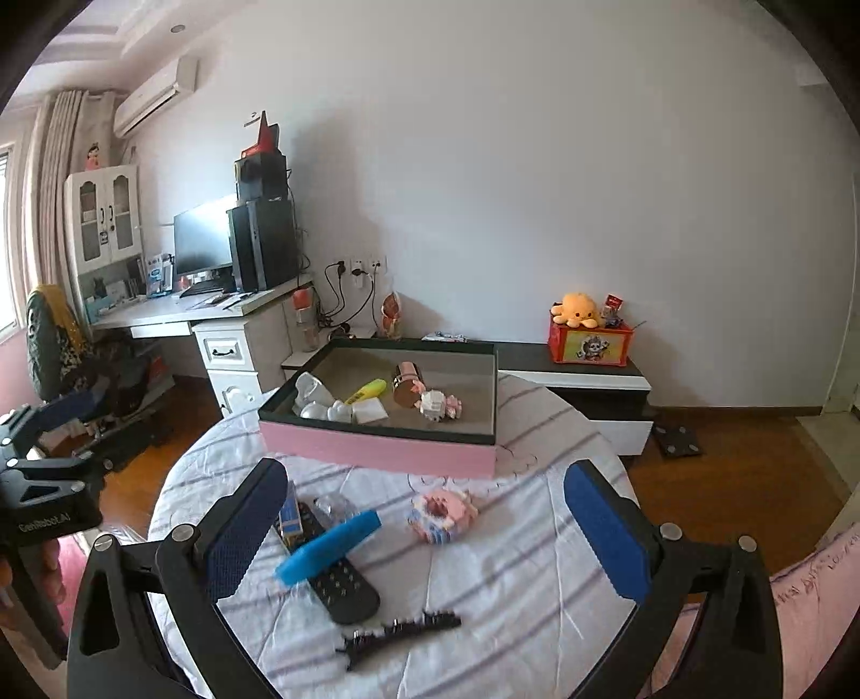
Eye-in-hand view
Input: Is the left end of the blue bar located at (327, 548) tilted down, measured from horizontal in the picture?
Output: Yes
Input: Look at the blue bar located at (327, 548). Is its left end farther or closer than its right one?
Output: Closer
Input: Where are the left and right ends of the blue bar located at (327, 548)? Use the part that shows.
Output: (278, 581) and (376, 512)
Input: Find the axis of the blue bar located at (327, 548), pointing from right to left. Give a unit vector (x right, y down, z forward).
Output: [-0.64, 0.30, -0.71]
